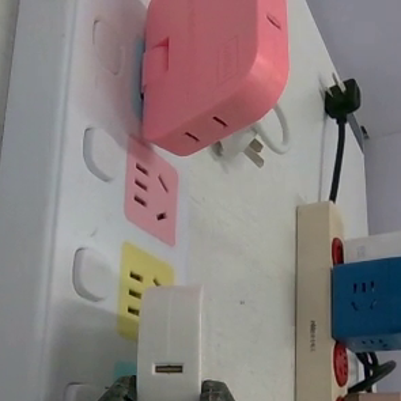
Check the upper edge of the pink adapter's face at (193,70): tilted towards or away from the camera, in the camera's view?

away

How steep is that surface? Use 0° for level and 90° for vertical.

77 degrees

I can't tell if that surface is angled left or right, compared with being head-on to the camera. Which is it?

left

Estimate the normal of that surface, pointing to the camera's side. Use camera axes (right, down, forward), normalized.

x=-0.67, y=-0.24, z=-0.71

